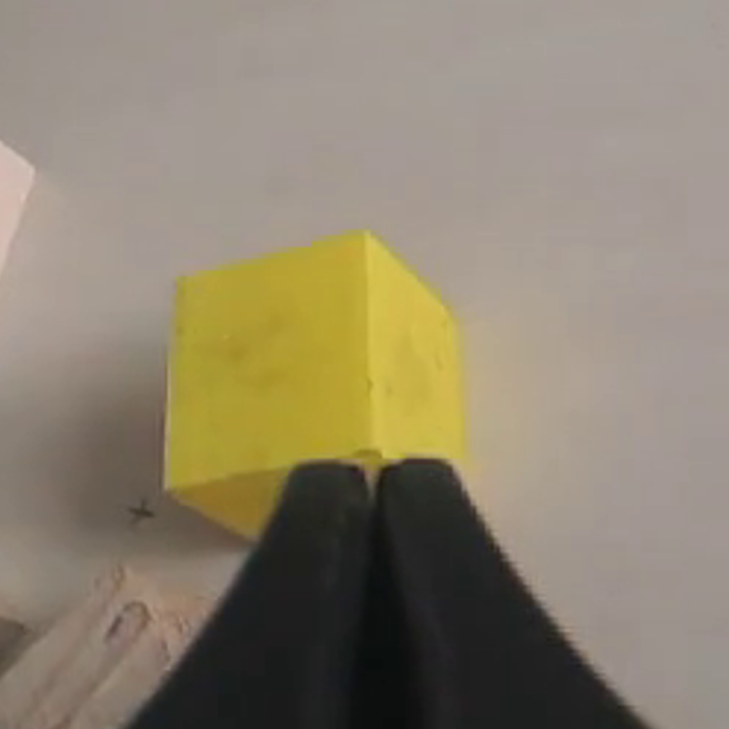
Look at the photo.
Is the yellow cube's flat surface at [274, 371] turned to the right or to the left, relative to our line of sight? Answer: left
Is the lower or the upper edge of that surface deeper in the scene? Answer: upper
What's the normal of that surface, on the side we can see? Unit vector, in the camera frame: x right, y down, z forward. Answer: x=-0.44, y=-0.34, z=-0.83
